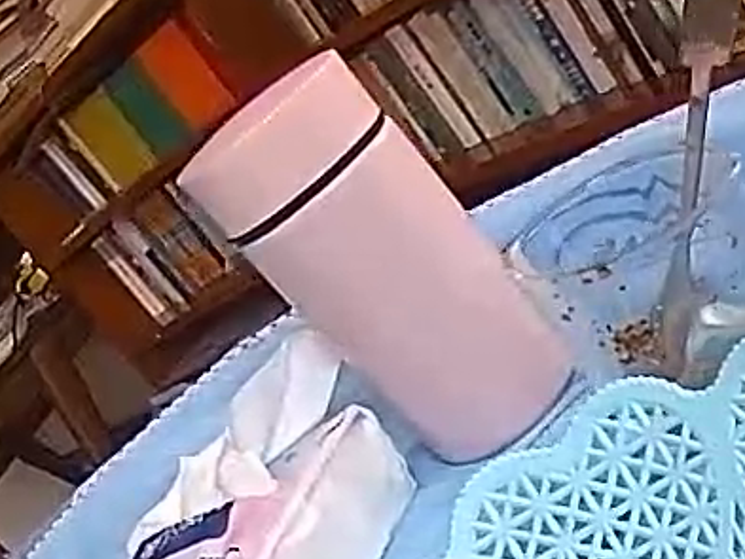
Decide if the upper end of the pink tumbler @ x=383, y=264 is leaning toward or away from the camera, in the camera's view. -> Toward.
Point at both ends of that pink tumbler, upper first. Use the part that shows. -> x=245, y=104 and x=525, y=428
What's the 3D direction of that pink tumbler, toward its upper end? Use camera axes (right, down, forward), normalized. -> x=-0.63, y=-0.71, z=-0.32
